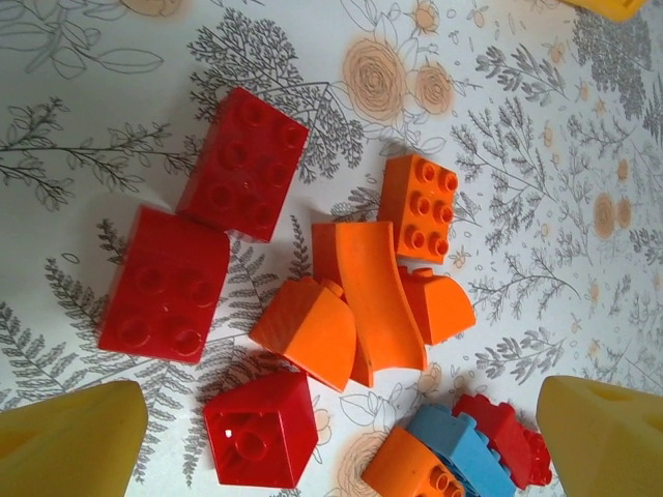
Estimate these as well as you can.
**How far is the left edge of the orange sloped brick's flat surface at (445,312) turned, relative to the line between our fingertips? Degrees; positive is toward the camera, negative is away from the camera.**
34

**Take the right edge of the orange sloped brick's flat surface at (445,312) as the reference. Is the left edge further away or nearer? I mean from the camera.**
Nearer.

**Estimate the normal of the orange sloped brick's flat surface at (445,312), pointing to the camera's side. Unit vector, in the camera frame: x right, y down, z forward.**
(0.54, 0.00, -0.84)

